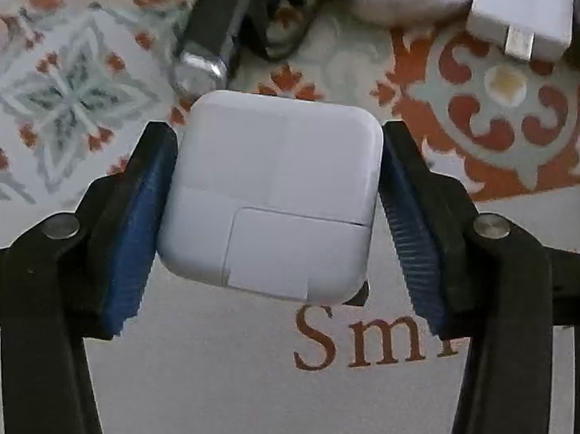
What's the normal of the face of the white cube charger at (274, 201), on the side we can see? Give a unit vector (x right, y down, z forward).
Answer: [-0.08, -0.17, -0.98]
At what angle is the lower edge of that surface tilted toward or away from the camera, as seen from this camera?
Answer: Toward by 12 deg.
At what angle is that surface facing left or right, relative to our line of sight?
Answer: Left by 6 deg.
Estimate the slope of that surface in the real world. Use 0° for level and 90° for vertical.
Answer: 7 deg.
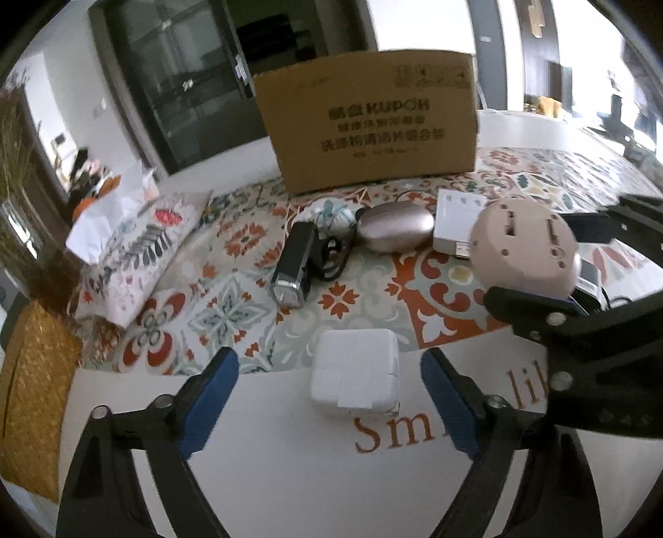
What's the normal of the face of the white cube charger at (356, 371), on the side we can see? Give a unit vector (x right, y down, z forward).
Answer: [-0.22, -0.67, -0.71]
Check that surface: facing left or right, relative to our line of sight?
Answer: Left.
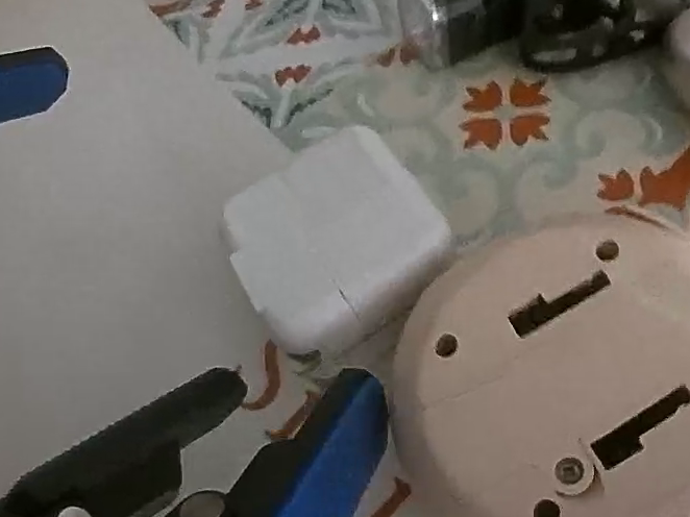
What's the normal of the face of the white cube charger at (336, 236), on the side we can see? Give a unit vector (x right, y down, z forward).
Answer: [-0.26, -0.48, -0.83]
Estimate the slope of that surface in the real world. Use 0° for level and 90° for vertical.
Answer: 1 deg.
